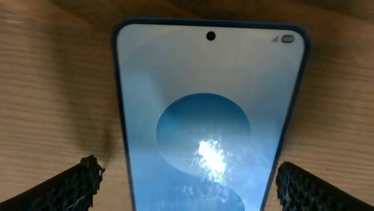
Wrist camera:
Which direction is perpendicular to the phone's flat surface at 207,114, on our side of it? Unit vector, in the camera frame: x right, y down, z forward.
[0.00, 0.39, -0.92]
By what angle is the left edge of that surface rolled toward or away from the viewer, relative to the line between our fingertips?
Toward the viewer by 1°
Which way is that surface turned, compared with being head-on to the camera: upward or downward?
Downward
